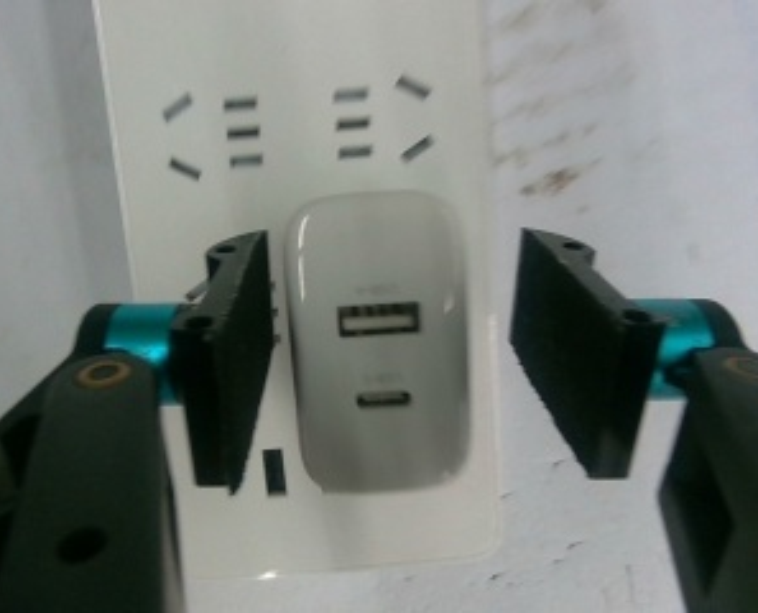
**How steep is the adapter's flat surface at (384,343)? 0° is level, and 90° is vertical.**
3°.

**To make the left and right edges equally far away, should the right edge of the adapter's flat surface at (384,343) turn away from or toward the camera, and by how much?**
Turn it 4° toward the camera.

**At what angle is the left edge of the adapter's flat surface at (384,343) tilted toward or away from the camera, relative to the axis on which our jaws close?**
0°.

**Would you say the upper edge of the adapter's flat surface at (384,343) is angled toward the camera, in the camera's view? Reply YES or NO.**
YES

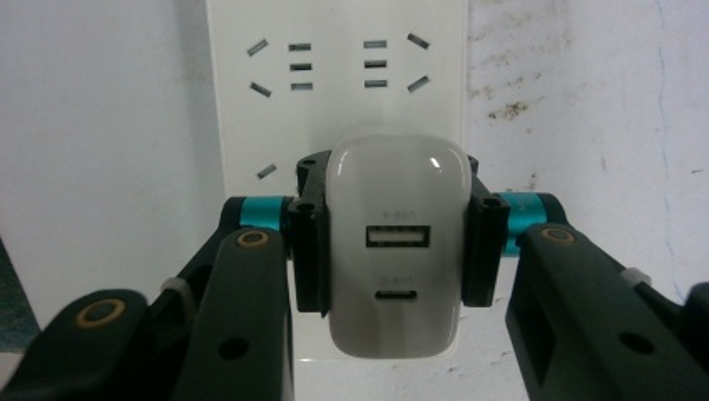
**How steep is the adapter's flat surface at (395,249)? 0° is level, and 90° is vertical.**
3°.

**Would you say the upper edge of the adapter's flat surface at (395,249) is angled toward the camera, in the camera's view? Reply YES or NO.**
YES

